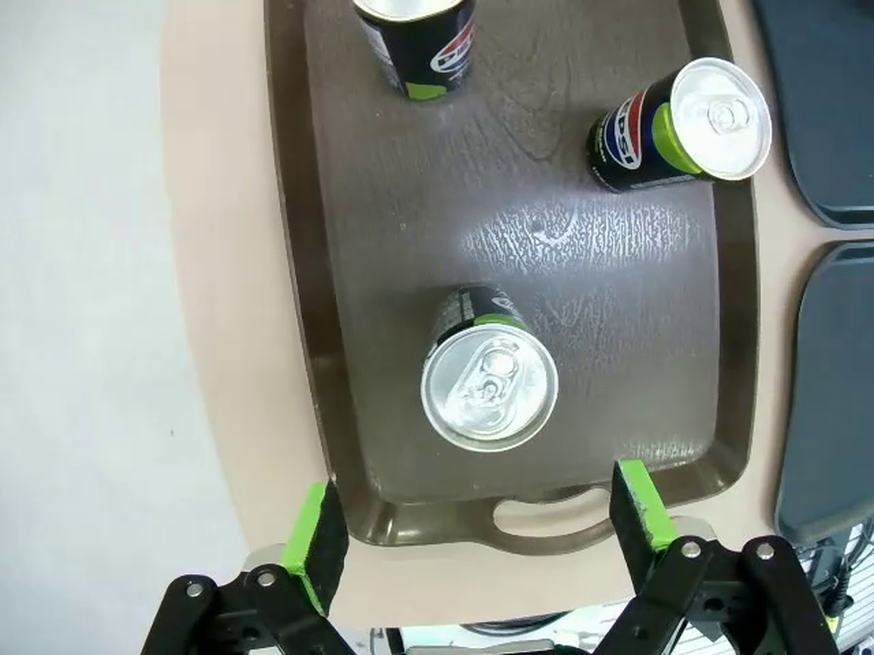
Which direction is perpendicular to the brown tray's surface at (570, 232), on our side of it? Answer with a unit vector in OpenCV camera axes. (-0.01, 0.21, -0.98)
